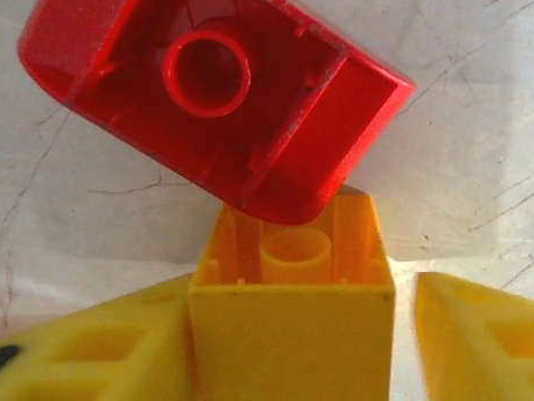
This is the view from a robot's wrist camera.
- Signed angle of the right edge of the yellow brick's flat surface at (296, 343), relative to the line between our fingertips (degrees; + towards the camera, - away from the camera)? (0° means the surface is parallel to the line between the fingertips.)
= 4
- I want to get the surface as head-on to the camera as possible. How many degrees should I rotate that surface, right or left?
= turn it right by 7°
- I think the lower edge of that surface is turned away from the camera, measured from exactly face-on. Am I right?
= yes
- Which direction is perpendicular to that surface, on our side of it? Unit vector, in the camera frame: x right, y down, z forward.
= (-0.16, 0.38, -0.91)
